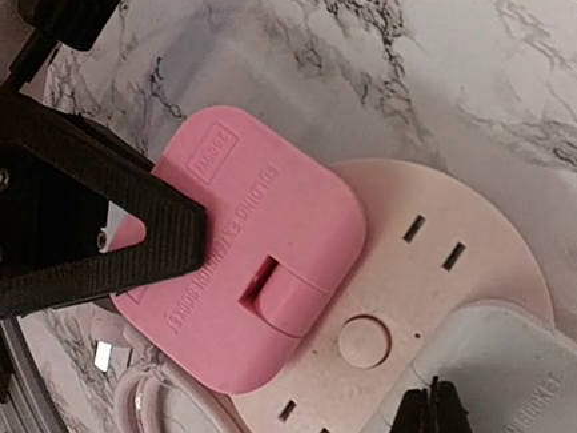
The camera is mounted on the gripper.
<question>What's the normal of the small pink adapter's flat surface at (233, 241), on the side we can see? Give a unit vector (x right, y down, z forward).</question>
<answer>[-0.25, -0.03, -0.97]</answer>
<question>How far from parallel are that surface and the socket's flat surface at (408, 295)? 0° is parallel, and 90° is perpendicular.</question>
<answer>14 deg.</answer>
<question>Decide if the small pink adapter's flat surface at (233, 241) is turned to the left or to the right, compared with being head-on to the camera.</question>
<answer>Left.</answer>
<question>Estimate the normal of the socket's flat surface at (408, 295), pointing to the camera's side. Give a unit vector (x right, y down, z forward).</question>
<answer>[-0.47, -0.07, -0.88]</answer>
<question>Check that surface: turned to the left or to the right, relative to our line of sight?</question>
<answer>Left.</answer>
